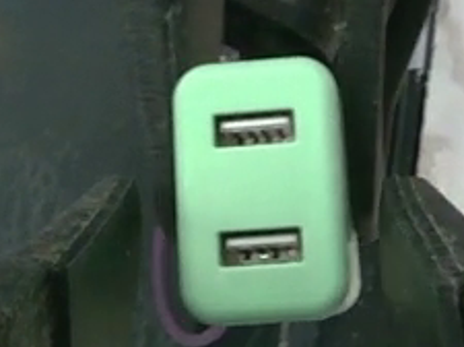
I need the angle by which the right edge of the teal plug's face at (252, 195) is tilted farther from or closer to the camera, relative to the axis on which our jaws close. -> Closer by 3°
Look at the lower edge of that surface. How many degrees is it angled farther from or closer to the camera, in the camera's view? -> Closer by 6°
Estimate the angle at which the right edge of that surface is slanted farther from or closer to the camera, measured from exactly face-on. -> Closer by 6°
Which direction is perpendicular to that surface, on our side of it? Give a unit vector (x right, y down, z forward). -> (-0.13, -0.12, -0.98)
